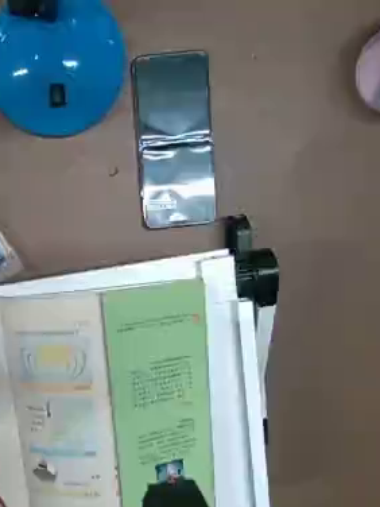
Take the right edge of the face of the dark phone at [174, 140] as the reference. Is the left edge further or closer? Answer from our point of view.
Closer
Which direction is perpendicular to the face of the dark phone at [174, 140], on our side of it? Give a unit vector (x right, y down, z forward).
x=0.21, y=0.07, z=-0.98
